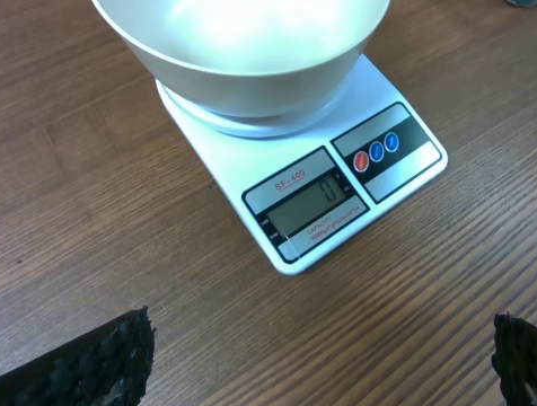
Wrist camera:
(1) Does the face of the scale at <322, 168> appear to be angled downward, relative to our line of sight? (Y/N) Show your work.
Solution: Normal (right, down, forward): (0.02, -0.29, -0.96)
Result: N
